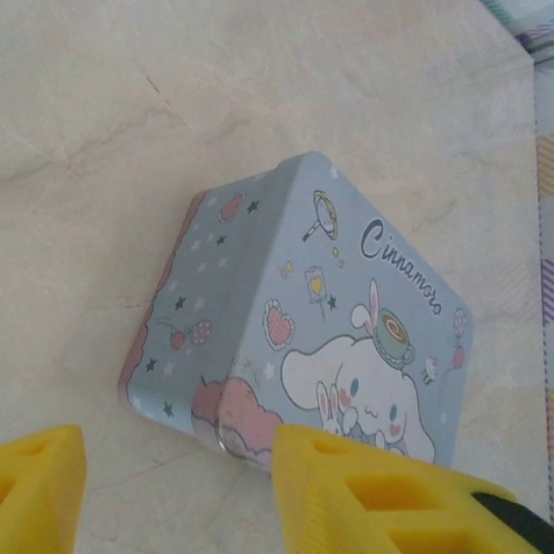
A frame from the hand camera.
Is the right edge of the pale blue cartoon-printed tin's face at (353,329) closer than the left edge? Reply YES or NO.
NO
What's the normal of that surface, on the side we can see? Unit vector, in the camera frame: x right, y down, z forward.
x=0.74, y=-0.04, z=-0.67
